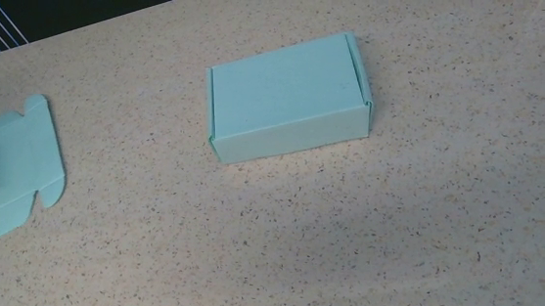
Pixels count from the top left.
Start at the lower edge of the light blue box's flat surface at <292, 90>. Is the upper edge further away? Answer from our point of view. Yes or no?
Yes
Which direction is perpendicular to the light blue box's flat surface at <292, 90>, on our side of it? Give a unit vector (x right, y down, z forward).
x=-0.19, y=-0.59, z=-0.79
